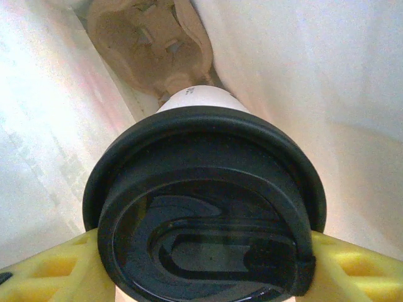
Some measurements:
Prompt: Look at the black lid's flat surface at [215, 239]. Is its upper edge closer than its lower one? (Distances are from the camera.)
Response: Yes.

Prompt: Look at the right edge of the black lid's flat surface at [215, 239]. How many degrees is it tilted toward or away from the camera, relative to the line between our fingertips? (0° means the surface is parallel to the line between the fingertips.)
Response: 3 degrees toward the camera.

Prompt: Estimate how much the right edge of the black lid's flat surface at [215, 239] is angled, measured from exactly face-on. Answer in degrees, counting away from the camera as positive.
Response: -1

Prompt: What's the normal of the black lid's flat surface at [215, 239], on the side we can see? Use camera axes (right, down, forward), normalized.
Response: (-0.06, 0.34, -0.94)

